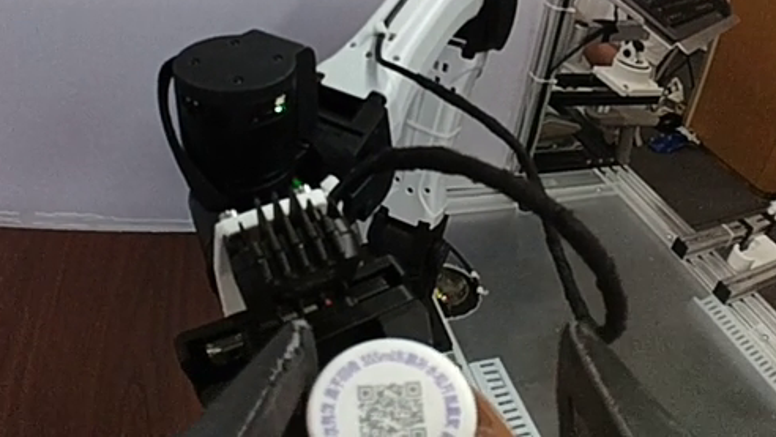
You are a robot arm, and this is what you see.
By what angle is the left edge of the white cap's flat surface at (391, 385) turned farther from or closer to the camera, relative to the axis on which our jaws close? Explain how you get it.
Normal (right, down, forward): [-0.12, -0.55, -0.82]
Line between the fingertips: [1.00, 0.02, -0.09]
Result: 3 deg farther from the camera.
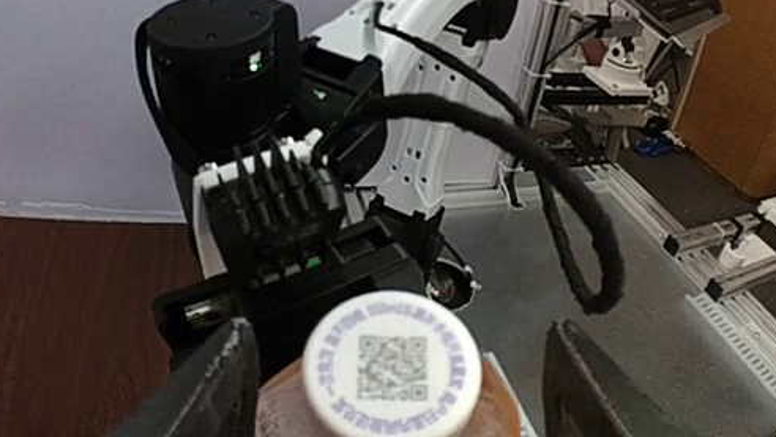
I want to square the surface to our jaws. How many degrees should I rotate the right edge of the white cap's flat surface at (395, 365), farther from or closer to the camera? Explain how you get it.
Normal (right, down, forward): [0.07, -0.56, -0.83]
Line between the fingertips: [1.00, 0.01, -0.02]
Result: Turn it 5 deg closer to the camera.
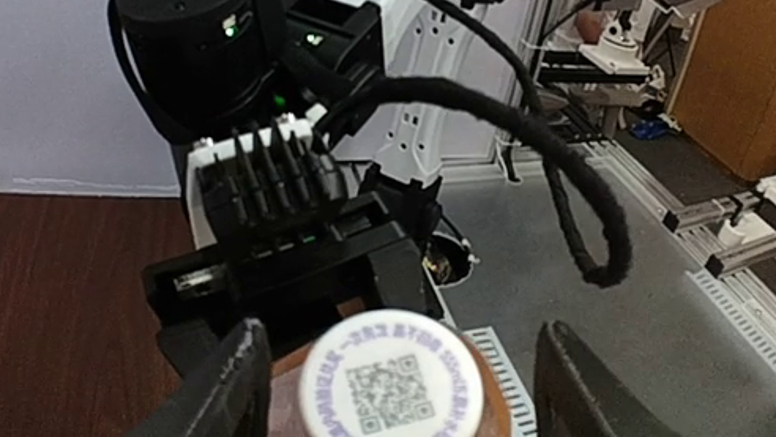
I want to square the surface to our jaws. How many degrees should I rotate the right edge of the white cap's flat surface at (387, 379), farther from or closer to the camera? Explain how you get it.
Normal (right, down, forward): [0.11, -0.47, -0.88]
Line between the fingertips: [1.00, 0.01, -0.03]
Result: Turn it 7 deg closer to the camera.
